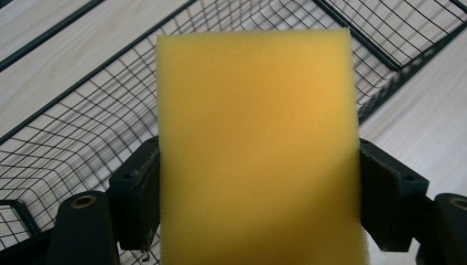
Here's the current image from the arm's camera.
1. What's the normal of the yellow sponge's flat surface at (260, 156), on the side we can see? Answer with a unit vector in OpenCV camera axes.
(0.01, -0.03, -1.00)
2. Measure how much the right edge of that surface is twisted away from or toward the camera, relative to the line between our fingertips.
0 degrees
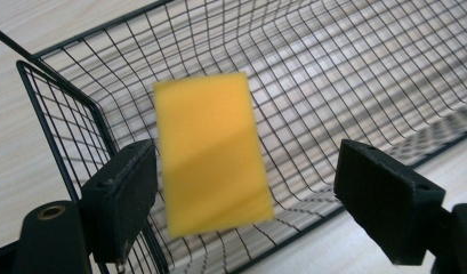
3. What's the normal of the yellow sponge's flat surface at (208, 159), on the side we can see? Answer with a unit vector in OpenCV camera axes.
(0.06, -0.22, -0.97)
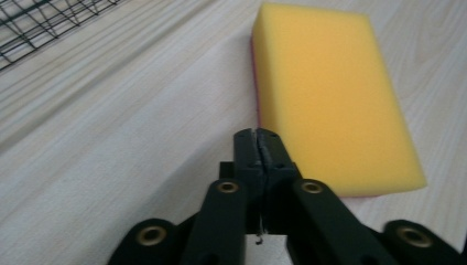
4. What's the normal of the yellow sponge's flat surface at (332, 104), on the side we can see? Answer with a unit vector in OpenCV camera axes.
(0.13, -0.34, -0.93)
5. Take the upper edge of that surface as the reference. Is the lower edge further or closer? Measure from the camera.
closer
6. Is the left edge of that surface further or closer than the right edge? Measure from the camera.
closer
